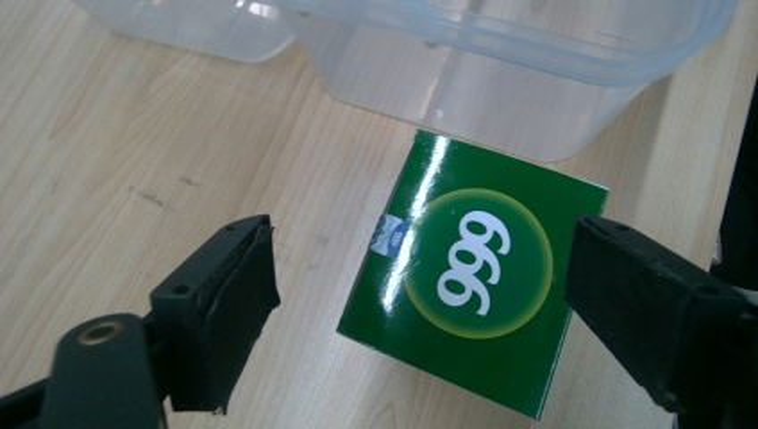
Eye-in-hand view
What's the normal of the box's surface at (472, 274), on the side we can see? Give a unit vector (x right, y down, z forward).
[-0.11, -0.23, -0.97]

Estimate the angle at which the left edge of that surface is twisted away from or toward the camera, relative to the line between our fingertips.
6 degrees away from the camera

